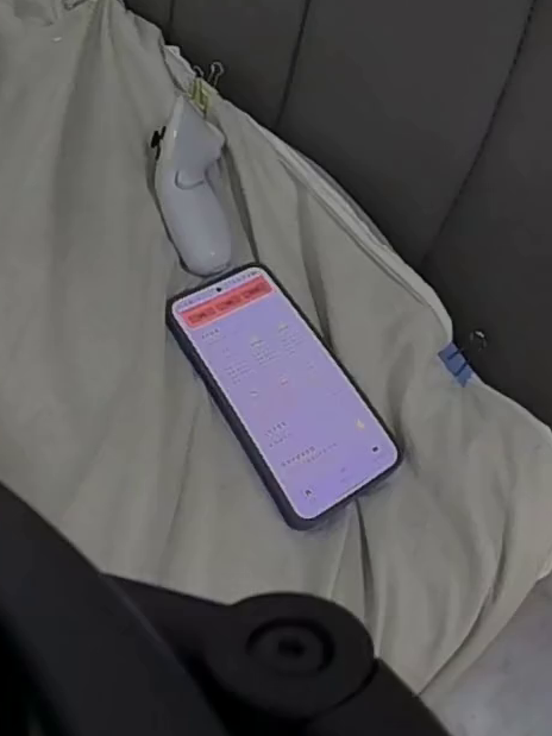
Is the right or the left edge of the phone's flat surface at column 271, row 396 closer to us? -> The left edge.
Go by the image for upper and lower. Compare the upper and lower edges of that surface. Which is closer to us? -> The lower edge.
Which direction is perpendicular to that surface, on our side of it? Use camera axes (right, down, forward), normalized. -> [0.30, -0.52, -0.80]
